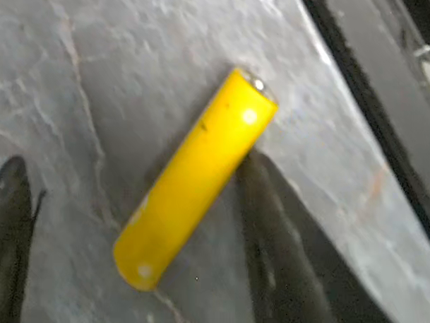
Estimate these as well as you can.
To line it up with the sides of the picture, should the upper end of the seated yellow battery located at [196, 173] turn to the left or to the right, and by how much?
Turn it 34° left.
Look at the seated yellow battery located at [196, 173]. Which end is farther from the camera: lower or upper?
Lower.
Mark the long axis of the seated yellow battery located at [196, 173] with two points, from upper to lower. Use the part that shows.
[260, 80] and [124, 278]
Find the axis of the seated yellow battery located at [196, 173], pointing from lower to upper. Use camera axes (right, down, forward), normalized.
x=0.60, y=-0.73, z=-0.34
